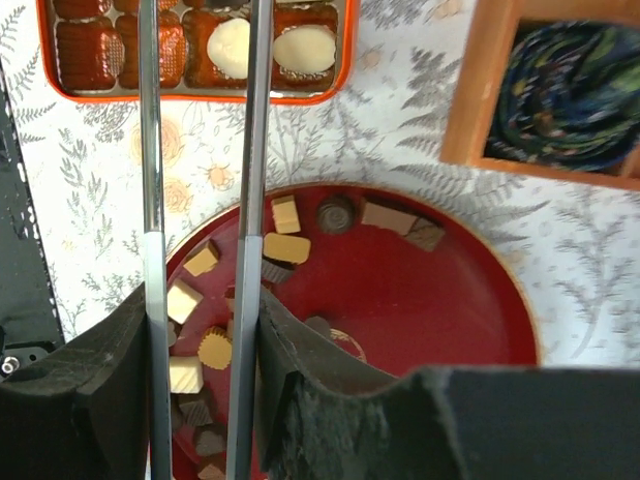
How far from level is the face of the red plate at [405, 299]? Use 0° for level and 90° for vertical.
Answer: 3 degrees
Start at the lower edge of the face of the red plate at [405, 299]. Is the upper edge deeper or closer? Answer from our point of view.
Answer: closer
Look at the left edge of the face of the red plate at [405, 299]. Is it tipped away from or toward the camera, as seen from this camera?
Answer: toward
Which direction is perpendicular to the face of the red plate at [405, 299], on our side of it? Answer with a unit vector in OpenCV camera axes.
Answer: [0.12, 0.25, -0.96]
